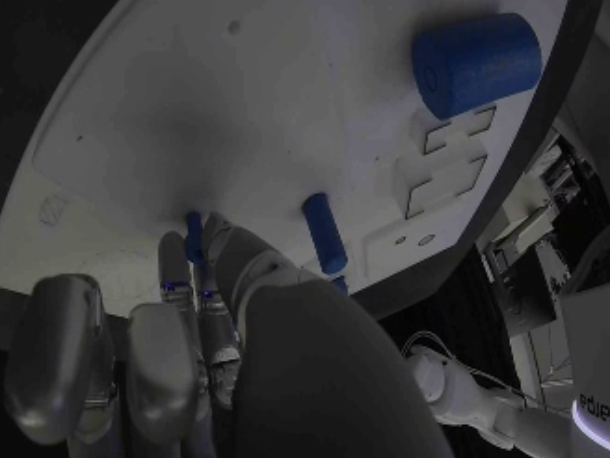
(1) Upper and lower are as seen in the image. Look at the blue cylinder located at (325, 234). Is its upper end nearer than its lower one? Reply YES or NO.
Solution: NO
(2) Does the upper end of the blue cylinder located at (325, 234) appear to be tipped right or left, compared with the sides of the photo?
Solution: left
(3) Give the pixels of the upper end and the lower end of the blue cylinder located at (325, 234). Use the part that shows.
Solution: (312, 195) and (336, 272)
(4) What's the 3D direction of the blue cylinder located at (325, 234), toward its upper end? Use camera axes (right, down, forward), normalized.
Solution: x=-0.31, y=-0.84, z=0.44
